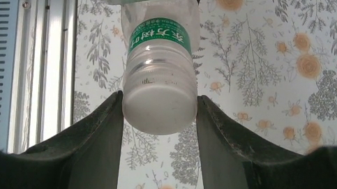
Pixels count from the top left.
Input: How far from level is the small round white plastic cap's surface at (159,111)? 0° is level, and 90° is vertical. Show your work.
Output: Normal (right, down, forward): (0.05, 0.68, -0.73)
Up: (0.09, -0.11, -0.99)
Result: 49°
